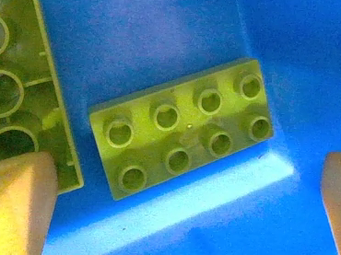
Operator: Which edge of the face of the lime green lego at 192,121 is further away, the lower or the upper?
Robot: lower
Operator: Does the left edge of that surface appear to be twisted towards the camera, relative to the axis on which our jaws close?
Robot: yes
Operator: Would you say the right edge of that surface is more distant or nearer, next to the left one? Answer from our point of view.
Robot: more distant
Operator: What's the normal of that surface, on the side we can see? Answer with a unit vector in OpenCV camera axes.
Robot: x=0.29, y=0.30, z=-0.91
